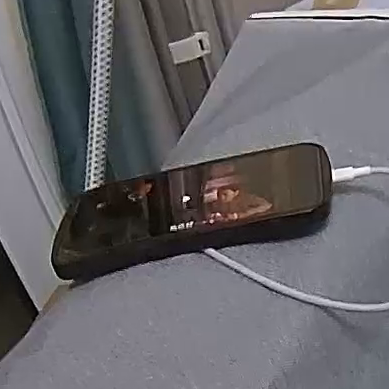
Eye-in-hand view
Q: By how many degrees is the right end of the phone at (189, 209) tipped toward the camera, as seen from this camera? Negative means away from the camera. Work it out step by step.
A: Ends: right (333, 182); left (49, 242)
Axis, left to right (right, down, forward): x=0.96, y=-0.16, z=-0.21
Result: 13
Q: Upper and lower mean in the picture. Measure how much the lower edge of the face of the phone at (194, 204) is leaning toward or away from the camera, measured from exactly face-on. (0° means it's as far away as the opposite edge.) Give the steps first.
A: Normal (right, down, forward): x=-0.26, y=-0.83, z=-0.50
Result: 58° toward
